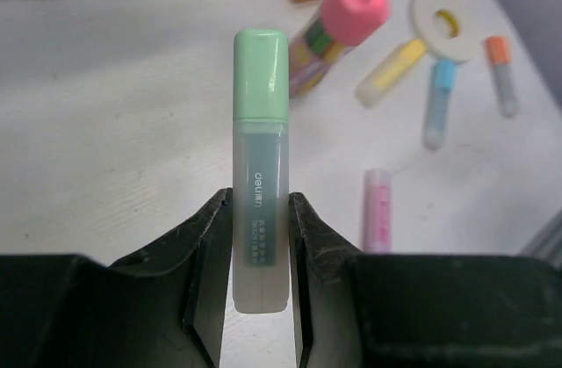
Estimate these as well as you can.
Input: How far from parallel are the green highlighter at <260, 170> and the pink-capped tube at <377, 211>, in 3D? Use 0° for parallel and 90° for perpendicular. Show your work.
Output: Ends: upper <261, 29>; lower <258, 313>
Axis, lower to upper (right, down, forward): x=0.01, y=-1.00, z=-0.05
Other ends: upper <376, 169>; lower <377, 254>
Other axis, lower to upper: x=0.11, y=-0.92, z=0.38
Result: 26°
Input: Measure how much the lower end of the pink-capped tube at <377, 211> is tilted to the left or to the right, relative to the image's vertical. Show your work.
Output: Ends: lower <377, 254>; upper <376, 169>
Result: 0°
